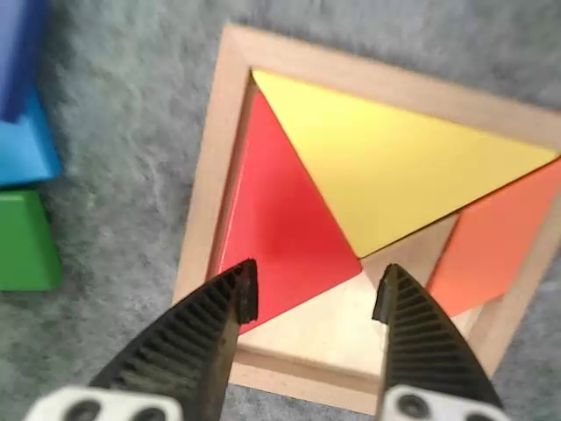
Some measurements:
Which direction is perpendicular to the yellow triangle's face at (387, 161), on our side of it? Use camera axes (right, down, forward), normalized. x=-0.11, y=0.25, z=-0.96
